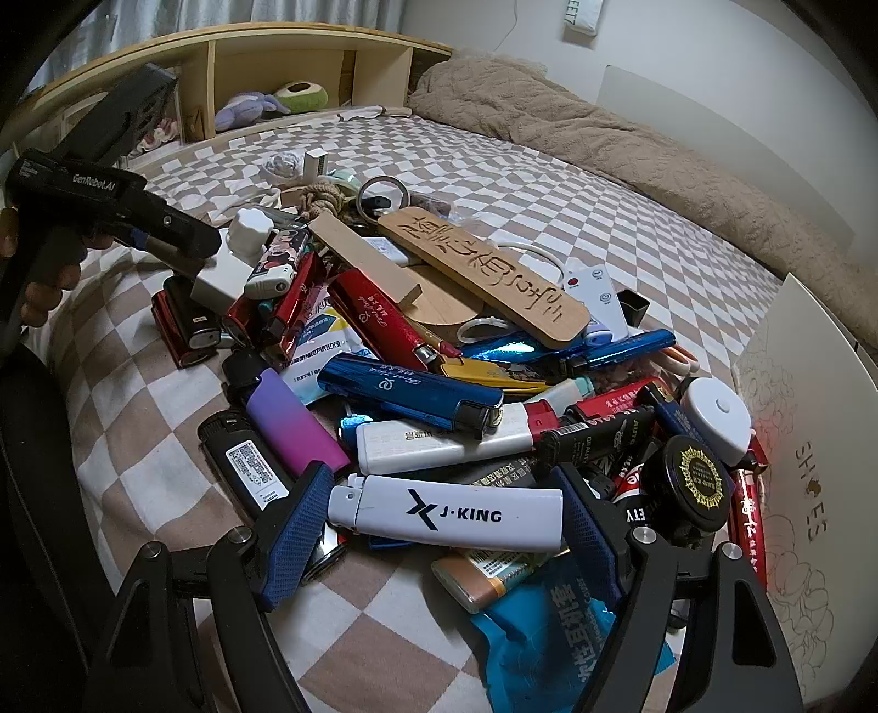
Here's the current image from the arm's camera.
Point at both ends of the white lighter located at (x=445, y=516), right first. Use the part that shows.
(x=563, y=522) and (x=329, y=499)
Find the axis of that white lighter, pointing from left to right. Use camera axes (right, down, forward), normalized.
x=0.98, y=0.02, z=-0.19
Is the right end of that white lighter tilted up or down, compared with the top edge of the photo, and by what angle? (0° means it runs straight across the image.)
Down by 6°.
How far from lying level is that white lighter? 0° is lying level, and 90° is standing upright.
16°.
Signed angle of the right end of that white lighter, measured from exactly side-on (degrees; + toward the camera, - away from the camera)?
9
